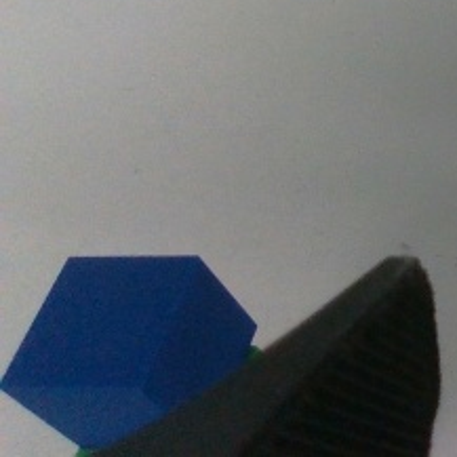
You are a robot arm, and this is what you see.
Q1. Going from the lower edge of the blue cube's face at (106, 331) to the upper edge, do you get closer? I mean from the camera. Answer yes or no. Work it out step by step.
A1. Normal (right, down, forward): x=-0.38, y=-0.53, z=-0.76
Result: No.

